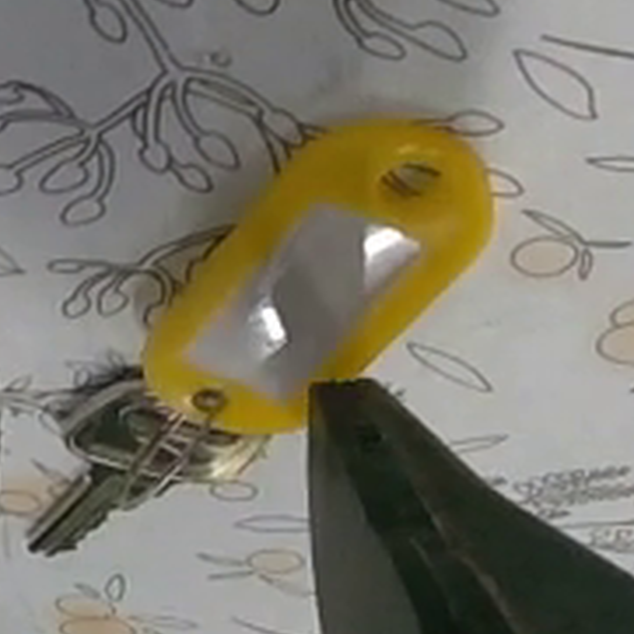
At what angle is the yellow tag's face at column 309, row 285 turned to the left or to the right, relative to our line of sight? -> 1 degree right
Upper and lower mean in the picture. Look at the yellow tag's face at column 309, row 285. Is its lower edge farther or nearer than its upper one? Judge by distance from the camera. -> farther
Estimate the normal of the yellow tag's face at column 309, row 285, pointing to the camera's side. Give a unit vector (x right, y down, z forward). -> [0.02, 0.75, -0.67]
